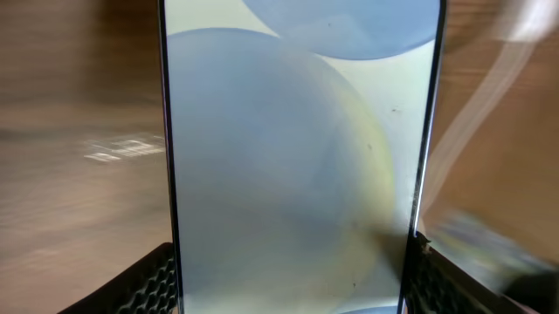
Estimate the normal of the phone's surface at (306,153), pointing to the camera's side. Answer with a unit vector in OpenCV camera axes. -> [-0.01, 0.20, -0.98]
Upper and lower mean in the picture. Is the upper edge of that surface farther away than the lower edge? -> no
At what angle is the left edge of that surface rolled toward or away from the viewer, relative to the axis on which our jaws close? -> 0 degrees
